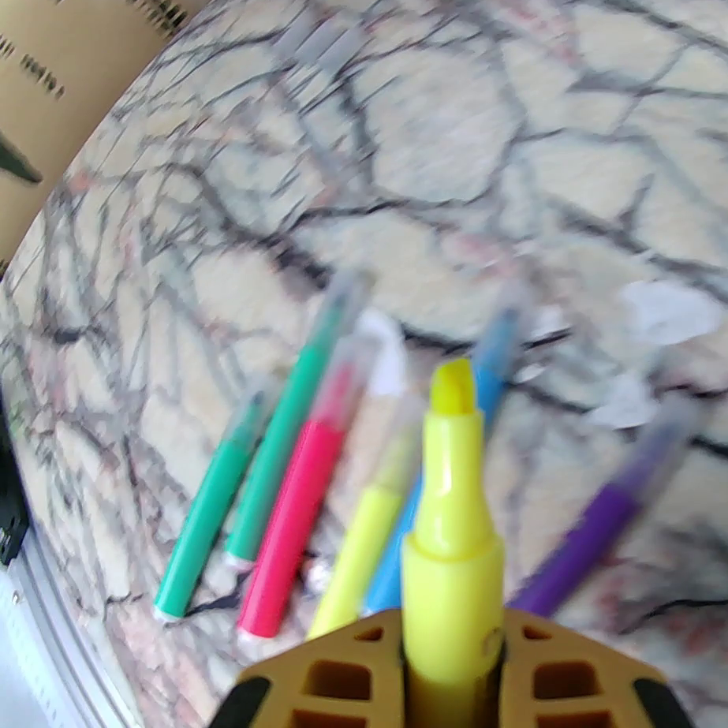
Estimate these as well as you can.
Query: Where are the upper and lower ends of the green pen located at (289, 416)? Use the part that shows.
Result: (355, 268) and (232, 565)
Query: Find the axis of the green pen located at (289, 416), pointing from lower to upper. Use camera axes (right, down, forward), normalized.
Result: (0.39, -0.90, 0.19)
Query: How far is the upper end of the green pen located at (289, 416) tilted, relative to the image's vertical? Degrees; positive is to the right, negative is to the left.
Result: 23
